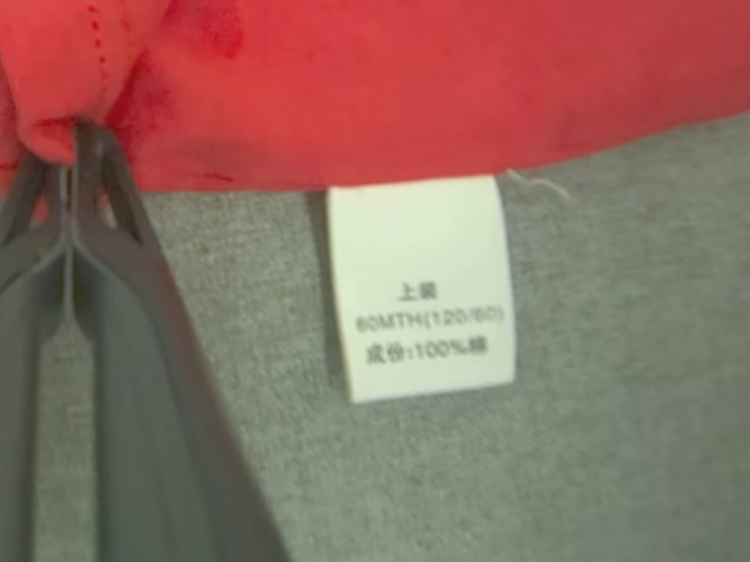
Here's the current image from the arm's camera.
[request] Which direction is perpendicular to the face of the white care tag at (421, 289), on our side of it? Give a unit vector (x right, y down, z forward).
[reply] x=0.46, y=0.13, z=-0.88
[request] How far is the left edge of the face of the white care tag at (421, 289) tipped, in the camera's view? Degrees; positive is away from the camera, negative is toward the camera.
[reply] -31
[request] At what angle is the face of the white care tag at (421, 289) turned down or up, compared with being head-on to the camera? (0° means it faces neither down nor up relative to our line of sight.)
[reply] 9° down
